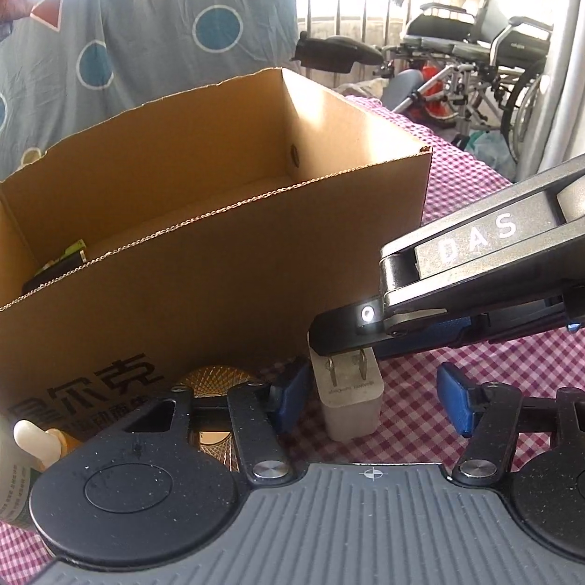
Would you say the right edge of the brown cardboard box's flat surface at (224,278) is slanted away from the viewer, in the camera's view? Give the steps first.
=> Normal (right, down, forward): [0.37, 0.67, -0.65]
Result: yes
